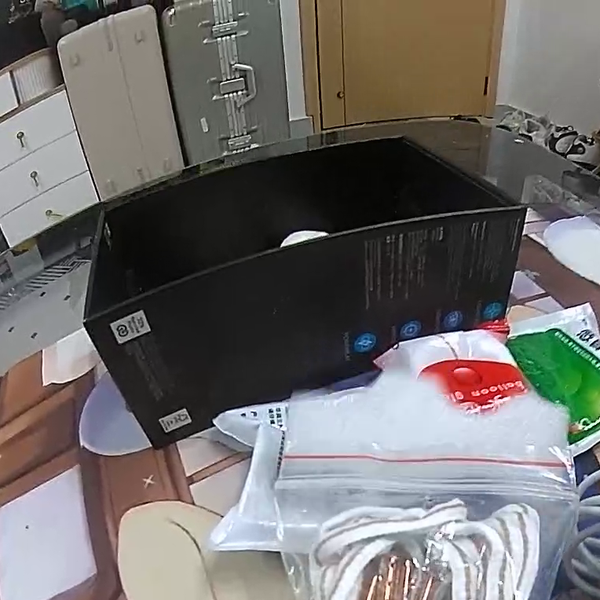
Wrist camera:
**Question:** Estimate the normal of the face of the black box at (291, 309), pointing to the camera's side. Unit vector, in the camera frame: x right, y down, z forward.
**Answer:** (0.28, 0.49, -0.82)

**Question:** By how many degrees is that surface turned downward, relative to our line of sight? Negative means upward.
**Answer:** 32

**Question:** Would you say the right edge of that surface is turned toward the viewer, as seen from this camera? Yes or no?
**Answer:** No

